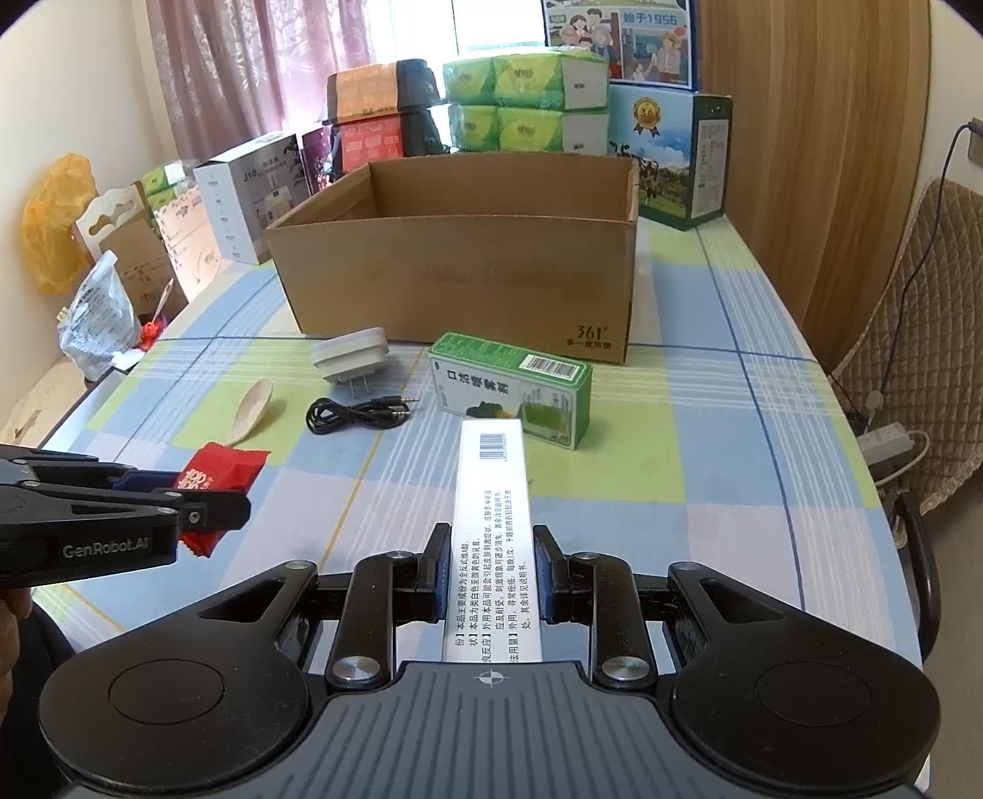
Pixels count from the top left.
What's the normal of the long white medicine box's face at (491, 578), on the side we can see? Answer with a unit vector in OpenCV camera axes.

x=-0.01, y=-0.84, z=-0.55

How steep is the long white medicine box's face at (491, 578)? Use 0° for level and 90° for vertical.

9°.

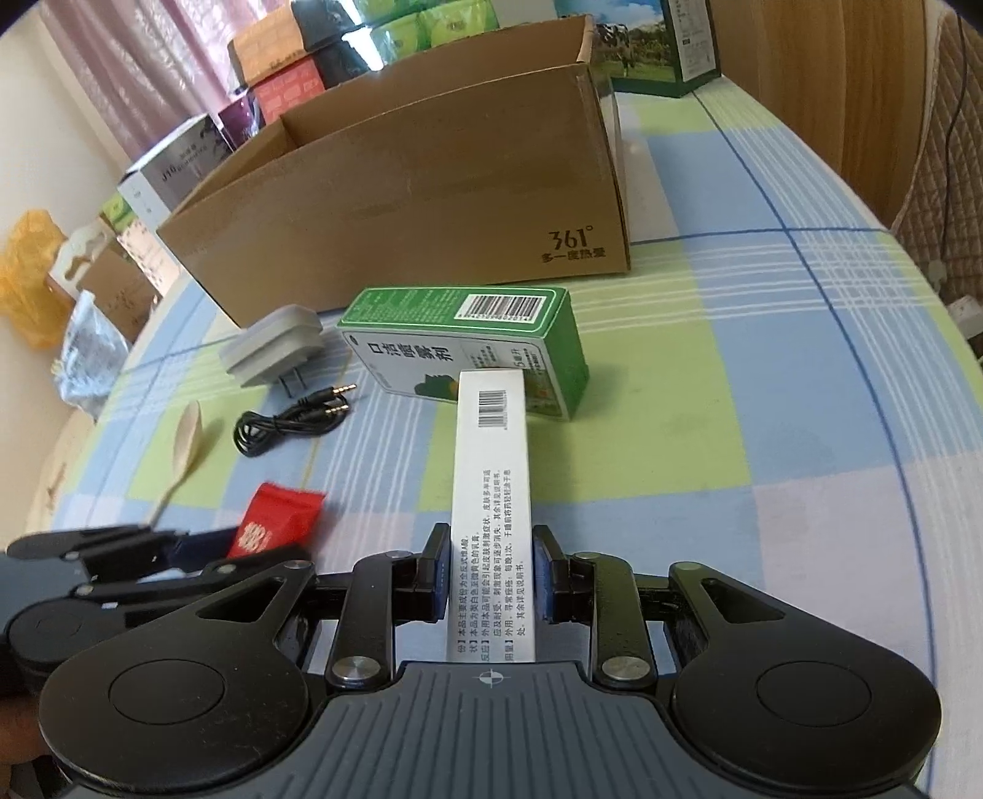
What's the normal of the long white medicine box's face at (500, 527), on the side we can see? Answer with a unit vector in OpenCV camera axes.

x=-0.08, y=-0.62, z=-0.78

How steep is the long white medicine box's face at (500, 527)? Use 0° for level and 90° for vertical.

13°.

